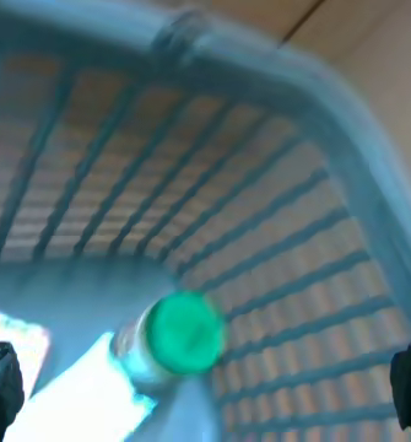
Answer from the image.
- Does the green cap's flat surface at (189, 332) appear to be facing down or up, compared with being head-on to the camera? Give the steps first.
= Normal (right, down, forward): (0.42, -0.42, -0.81)
Result: up
